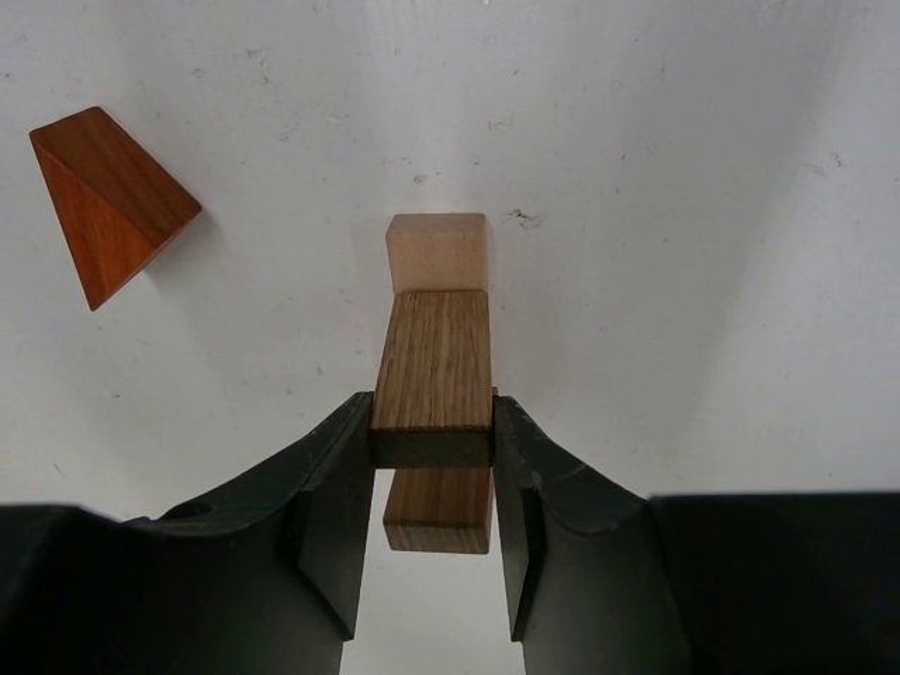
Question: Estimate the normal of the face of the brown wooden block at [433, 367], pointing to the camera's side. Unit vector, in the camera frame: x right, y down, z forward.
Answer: [-0.05, -0.79, -0.61]

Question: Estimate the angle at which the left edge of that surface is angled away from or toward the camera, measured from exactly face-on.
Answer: Away by 6 degrees.

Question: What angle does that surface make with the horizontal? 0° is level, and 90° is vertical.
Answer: 89 degrees.

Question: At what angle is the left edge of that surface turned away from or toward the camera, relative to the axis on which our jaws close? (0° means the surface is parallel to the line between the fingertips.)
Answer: Away by 2 degrees.

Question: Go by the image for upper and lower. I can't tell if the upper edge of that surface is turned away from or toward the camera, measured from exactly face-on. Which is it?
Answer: Away.

